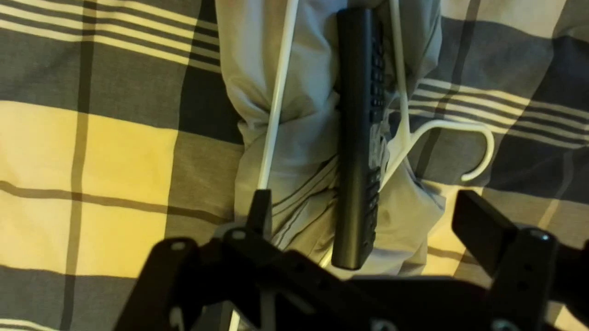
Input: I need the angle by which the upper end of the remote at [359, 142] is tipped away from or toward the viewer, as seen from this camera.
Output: 9° toward the viewer
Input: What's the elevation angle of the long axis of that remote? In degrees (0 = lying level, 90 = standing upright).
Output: 5°
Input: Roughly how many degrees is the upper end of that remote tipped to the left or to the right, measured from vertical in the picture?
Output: 2° to the right
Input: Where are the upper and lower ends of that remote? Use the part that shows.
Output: [363, 7] and [356, 269]
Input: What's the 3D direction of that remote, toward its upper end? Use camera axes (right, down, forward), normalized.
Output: (-0.01, -0.98, -0.21)
